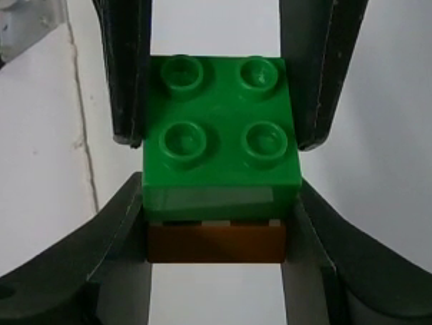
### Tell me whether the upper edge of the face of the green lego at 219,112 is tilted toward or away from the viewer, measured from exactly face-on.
Away

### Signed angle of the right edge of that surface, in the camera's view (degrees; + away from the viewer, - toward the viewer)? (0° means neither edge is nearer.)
4

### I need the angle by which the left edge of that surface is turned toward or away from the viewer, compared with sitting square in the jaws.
Toward by 4 deg

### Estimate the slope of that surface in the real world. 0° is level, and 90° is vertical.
39 deg

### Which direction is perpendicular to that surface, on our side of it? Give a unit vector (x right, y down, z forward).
(0.06, -0.41, -0.91)

